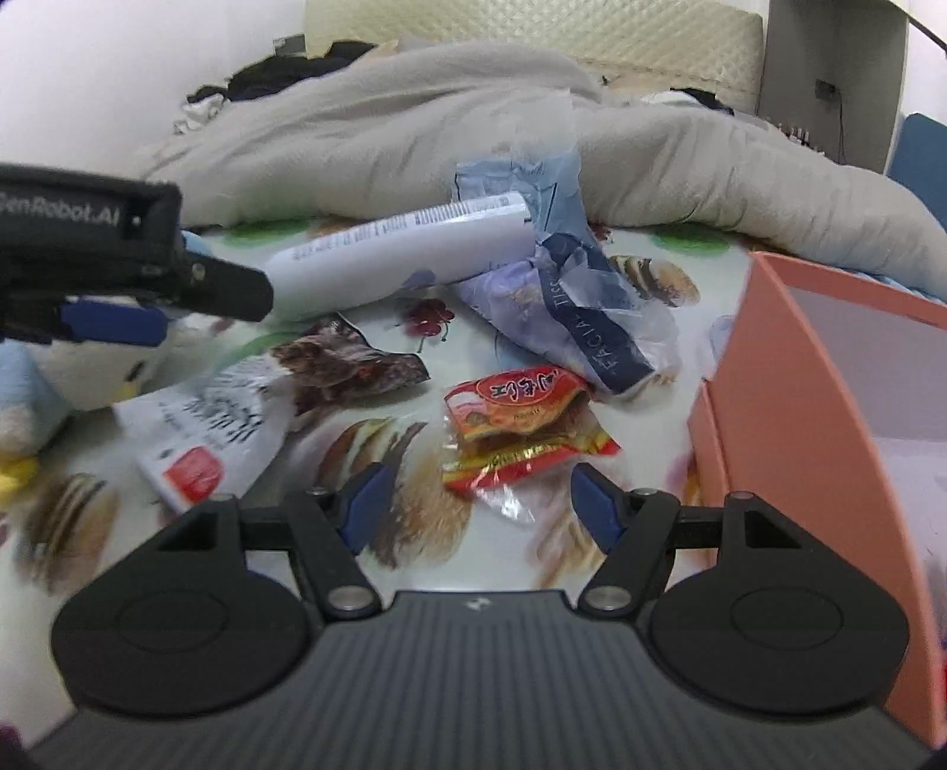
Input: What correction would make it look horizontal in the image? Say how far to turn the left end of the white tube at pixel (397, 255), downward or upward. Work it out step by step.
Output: Ends: left (266, 299); right (531, 220)
Result: Turn it 17 degrees up
